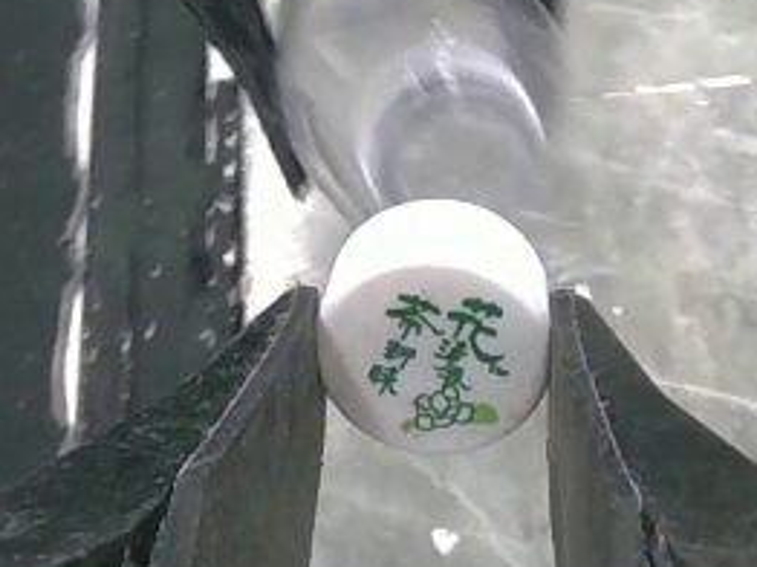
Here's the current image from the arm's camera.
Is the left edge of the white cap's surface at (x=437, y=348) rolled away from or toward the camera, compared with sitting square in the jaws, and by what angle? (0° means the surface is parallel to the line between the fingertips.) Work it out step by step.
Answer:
Normal (right, down, forward): [-0.07, 0.50, -0.86]
Line between the fingertips: [1.00, 0.01, -0.10]
Result: toward by 1°
